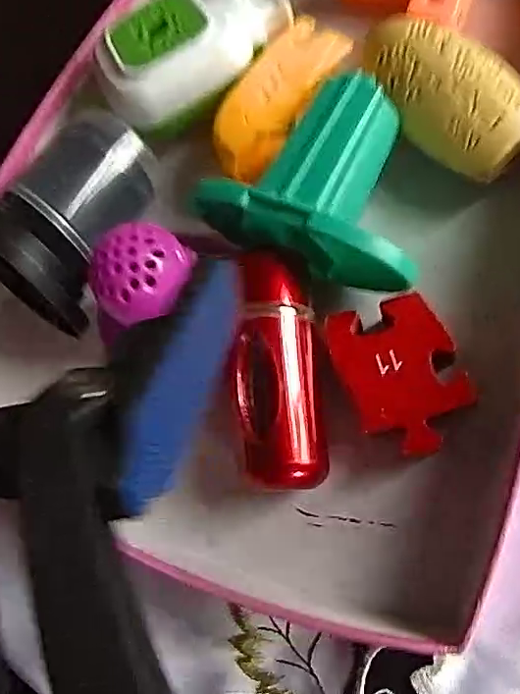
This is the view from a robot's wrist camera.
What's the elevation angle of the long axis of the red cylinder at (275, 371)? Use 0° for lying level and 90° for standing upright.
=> 3°
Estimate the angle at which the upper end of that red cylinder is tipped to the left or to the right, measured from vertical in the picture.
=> to the left by 4°
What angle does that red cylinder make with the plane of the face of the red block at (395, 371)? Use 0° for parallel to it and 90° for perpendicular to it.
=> 1°
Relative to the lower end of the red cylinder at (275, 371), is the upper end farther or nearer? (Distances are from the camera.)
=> farther
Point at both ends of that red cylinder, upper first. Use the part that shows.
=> (269, 251) and (285, 490)
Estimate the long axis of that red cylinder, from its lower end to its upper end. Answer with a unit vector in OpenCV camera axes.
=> [-0.03, -0.97, 0.25]
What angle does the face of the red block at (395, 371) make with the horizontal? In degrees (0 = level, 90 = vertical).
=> 2°
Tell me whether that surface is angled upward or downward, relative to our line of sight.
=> upward
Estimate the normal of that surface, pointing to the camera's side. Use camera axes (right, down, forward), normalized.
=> [-0.27, -0.25, -0.93]
